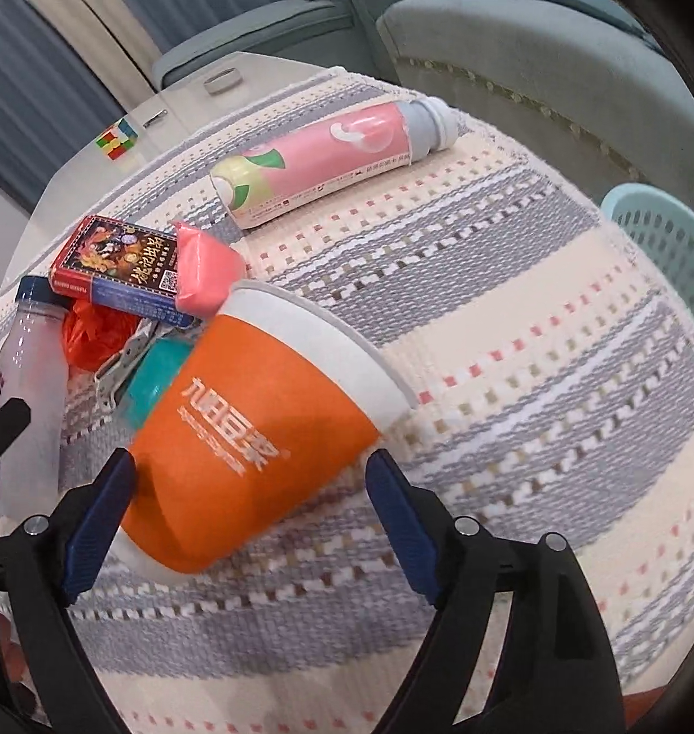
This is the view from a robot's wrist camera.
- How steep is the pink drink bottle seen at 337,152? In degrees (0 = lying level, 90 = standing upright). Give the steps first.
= Ends: right 455,114; left 224,205
Axis, left to right (right, down, forward): [0.91, -0.40, 0.01]
Up: [-0.21, -0.43, -0.88]
Result: 1 deg
